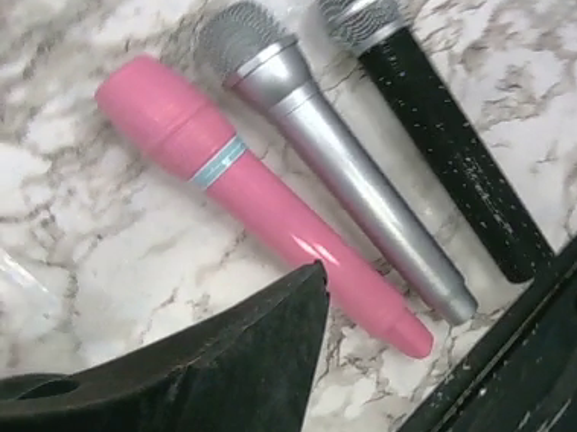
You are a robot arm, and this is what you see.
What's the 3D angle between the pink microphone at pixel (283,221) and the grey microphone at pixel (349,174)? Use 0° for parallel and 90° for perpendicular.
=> 7 degrees
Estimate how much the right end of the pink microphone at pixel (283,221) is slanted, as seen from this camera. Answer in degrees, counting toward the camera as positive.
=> -11
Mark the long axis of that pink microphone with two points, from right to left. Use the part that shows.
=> (431,350) and (114,72)
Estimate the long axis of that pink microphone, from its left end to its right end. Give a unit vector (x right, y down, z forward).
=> [0.72, 0.67, 0.17]
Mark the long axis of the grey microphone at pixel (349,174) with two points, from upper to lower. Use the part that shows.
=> (219,11) and (467,320)
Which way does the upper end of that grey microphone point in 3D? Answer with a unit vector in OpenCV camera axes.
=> [-0.63, -0.76, -0.17]
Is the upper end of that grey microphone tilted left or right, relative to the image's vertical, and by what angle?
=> left by 39 degrees
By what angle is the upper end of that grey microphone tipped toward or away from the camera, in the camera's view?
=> toward the camera by 11 degrees
